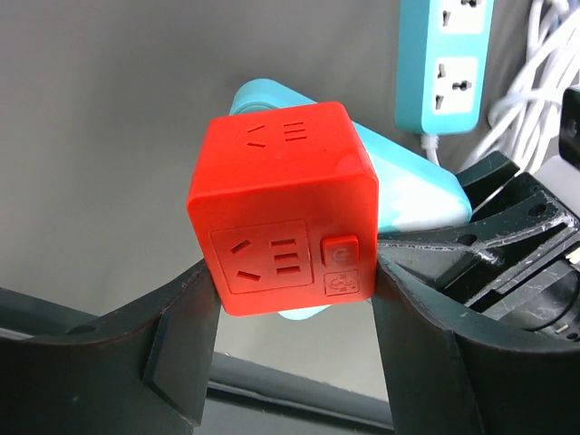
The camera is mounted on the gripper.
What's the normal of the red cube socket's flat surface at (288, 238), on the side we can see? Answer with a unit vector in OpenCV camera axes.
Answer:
x=0.05, y=0.58, z=-0.81
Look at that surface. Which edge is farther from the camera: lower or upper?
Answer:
The lower edge.
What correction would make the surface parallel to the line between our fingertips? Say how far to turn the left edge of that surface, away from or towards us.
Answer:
Turn it away from us by 4 degrees.
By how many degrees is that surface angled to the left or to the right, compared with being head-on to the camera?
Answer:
To the right by 3 degrees.
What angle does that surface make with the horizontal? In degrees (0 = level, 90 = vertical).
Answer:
23 degrees.
